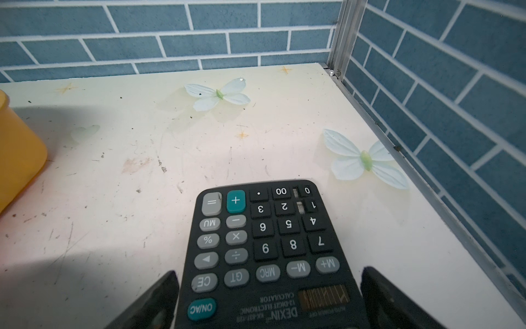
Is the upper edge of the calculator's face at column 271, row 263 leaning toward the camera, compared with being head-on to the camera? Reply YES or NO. NO
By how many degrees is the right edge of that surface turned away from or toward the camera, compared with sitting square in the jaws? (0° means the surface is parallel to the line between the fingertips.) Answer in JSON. {"direction": "toward", "degrees": 1}
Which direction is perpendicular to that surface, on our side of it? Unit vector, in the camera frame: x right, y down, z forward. [-0.02, -0.75, -0.66]
